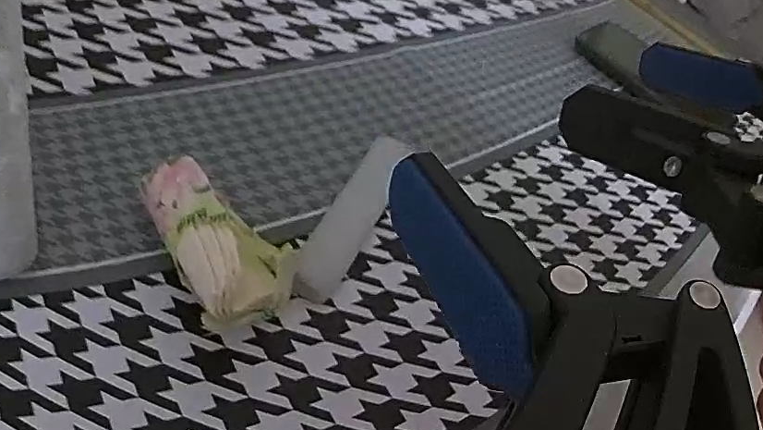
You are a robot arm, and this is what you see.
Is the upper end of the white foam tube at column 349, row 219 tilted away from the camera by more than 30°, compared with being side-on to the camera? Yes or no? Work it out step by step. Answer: Ends: upper column 392, row 137; lower column 302, row 299
Axis, lower to upper (right, down, forward): x=0.31, y=-0.67, z=0.68
Result: Yes
